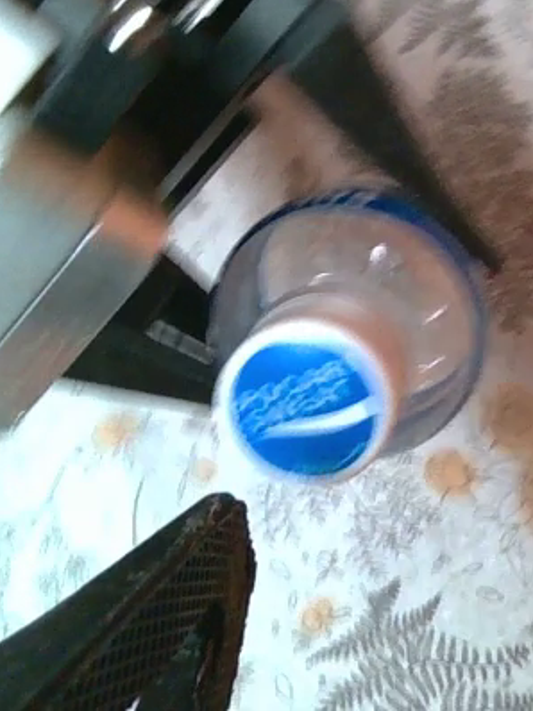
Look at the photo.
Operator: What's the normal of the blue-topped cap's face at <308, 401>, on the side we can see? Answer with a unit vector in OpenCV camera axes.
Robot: x=-0.21, y=0.30, z=-0.93
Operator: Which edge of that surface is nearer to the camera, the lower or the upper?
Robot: Upper
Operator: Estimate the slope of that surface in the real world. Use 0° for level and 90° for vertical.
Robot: 28°
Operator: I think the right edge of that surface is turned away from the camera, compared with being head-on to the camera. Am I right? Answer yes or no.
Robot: No
